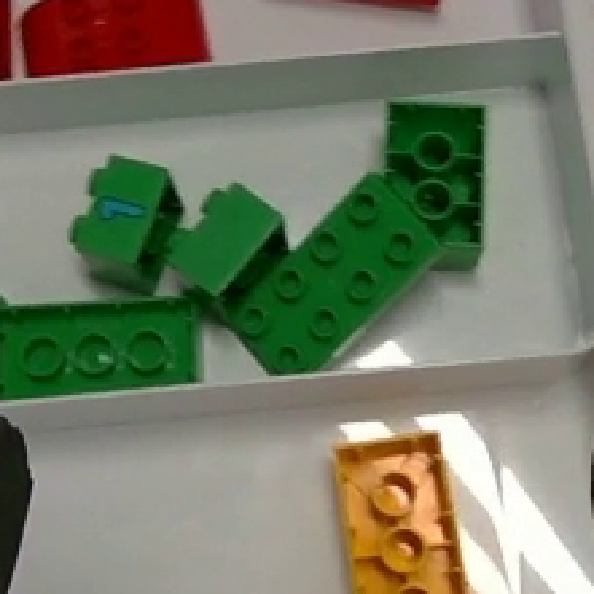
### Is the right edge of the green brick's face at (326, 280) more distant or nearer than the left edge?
nearer

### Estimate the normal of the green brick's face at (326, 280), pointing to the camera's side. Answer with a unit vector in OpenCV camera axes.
x=-0.31, y=-0.01, z=-0.95

